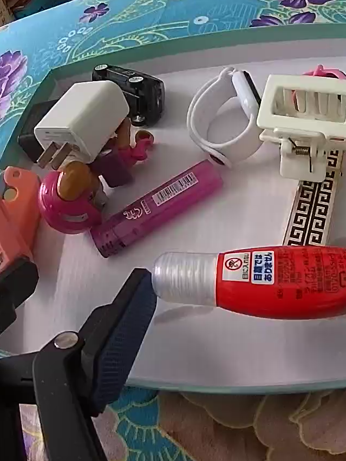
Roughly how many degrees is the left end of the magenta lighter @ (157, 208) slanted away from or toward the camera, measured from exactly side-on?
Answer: away by 3°
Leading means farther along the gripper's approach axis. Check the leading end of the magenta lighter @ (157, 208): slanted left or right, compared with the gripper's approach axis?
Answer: right
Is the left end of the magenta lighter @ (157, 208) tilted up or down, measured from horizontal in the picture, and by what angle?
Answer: down by 33°
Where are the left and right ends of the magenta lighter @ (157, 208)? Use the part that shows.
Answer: (97, 248) and (218, 169)
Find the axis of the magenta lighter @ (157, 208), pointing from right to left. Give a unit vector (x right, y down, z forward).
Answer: [-0.84, 0.55, 0.04]
